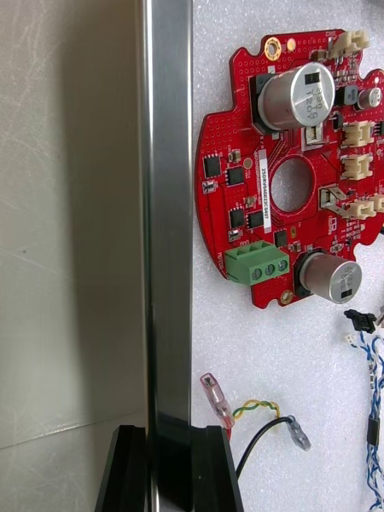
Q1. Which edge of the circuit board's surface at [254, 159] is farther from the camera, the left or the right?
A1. Right

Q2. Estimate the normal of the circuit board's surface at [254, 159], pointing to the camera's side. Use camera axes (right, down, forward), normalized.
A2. x=0.40, y=0.16, z=-0.90

